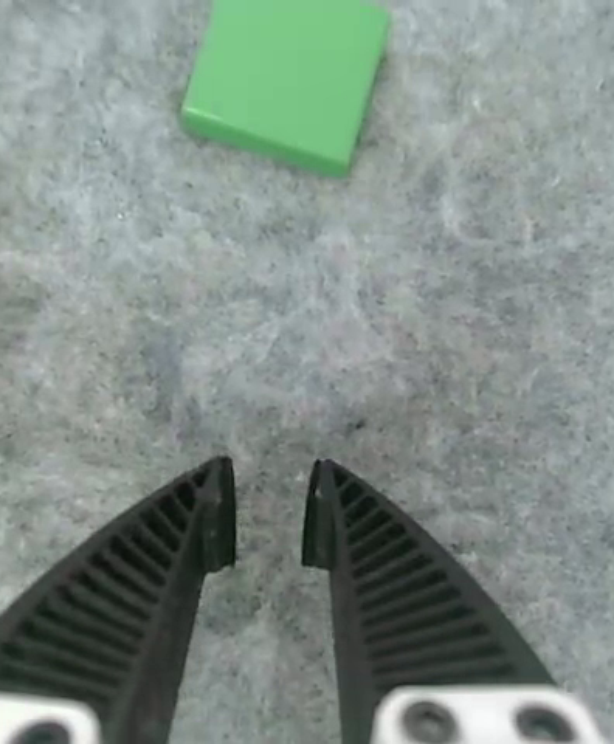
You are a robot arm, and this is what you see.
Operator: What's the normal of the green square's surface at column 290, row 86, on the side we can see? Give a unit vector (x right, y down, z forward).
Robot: [0.15, -0.04, -0.99]
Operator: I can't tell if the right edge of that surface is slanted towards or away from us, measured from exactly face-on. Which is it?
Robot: Away from us
